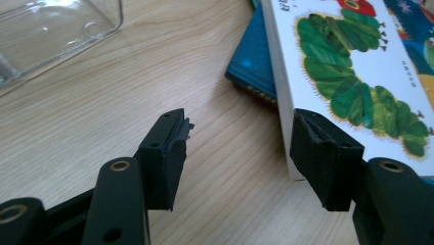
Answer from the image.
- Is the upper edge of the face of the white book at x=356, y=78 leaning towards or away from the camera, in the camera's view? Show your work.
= Normal (right, down, forward): x=0.28, y=-0.36, z=-0.89
Result: away
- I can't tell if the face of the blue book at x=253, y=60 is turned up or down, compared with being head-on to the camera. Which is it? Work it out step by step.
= Normal (right, down, forward): x=0.27, y=-0.32, z=-0.91
Result: up
